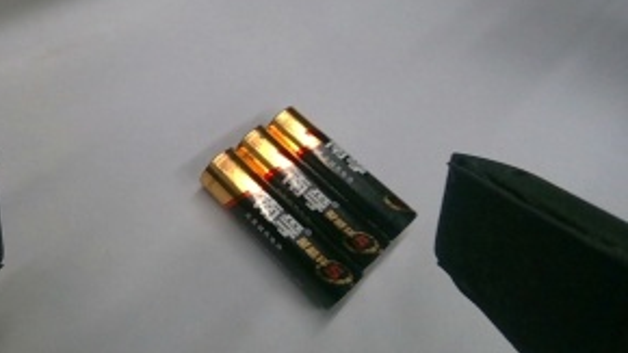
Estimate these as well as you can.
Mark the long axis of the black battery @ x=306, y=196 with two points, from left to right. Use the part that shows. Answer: x=242, y=141 and x=376, y=258
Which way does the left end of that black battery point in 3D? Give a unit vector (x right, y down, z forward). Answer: (-0.75, -0.66, 0.06)
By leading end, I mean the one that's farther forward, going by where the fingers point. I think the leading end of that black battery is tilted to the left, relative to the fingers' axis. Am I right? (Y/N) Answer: Y
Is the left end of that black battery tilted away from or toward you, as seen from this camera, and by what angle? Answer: 3° away.
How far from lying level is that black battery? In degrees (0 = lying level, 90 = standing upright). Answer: 1°.
